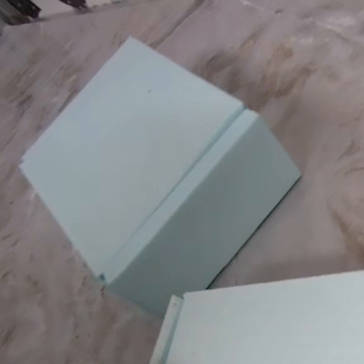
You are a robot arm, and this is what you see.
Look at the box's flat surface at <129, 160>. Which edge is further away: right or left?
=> the left edge
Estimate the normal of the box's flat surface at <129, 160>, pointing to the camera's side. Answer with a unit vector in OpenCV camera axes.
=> (-0.69, -0.56, -0.46)
